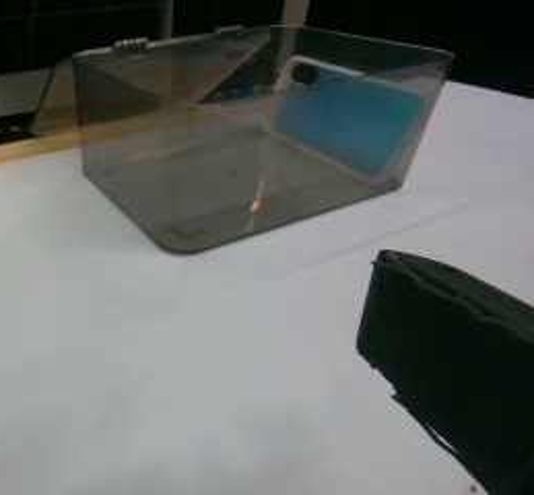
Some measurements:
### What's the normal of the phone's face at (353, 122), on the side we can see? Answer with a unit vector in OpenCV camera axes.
[0.65, 0.52, -0.56]

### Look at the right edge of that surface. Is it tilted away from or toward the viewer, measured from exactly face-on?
Away from the viewer

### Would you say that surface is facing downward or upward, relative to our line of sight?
Downward

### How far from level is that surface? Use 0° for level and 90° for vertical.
89 deg

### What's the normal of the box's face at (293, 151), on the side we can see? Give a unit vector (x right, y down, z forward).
[0.64, 0.52, -0.57]

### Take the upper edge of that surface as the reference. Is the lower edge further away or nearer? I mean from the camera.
Further away

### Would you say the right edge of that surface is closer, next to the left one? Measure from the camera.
No

